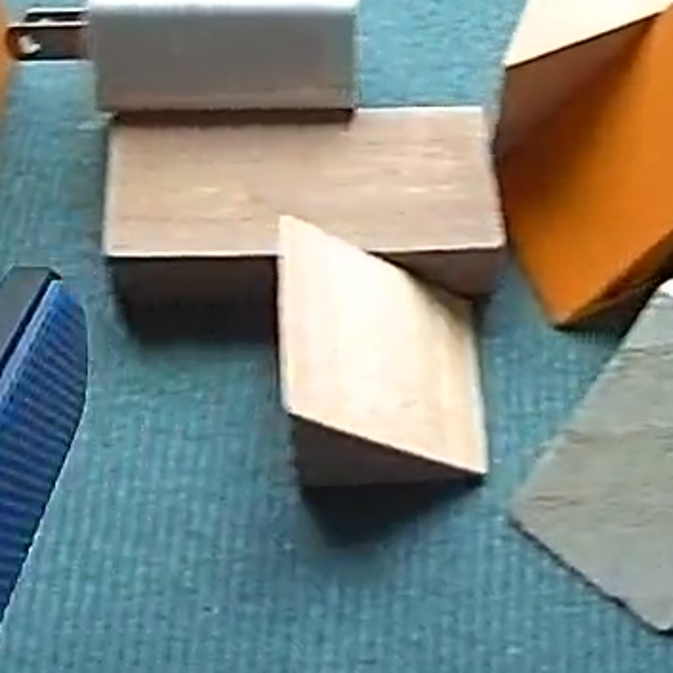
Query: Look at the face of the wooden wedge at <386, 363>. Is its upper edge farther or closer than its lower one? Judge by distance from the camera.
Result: Farther.
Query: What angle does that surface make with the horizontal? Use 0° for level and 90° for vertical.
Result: 45 degrees.
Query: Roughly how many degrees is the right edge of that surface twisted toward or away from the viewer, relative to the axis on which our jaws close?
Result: 46 degrees away.
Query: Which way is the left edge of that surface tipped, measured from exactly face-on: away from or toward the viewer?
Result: Toward.
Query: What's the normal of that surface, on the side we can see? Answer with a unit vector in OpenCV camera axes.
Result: (0.70, -0.34, -0.63)
